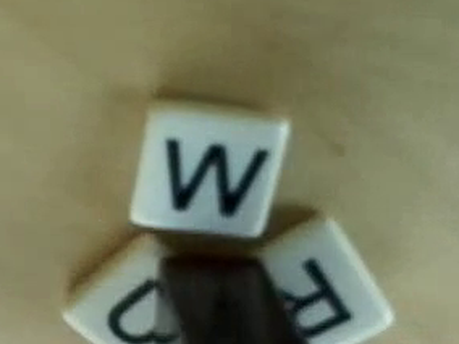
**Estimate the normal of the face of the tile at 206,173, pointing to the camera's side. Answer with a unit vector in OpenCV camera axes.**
[0.09, 0.51, -0.86]

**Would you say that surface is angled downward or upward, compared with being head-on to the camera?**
down

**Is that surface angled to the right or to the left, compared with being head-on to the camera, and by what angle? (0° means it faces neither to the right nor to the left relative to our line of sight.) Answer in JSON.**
{"direction": "right", "degrees": 5}

